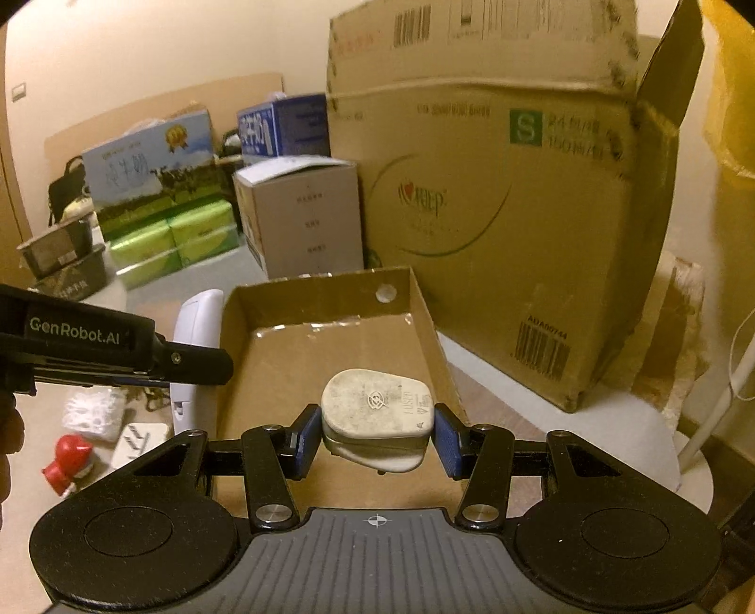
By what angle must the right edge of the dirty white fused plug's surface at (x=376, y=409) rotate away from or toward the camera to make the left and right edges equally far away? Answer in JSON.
{"turn": "toward", "degrees": 2}
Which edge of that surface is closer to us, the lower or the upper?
Lower.
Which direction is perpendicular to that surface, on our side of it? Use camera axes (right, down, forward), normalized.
[0.03, -0.73, -0.69]
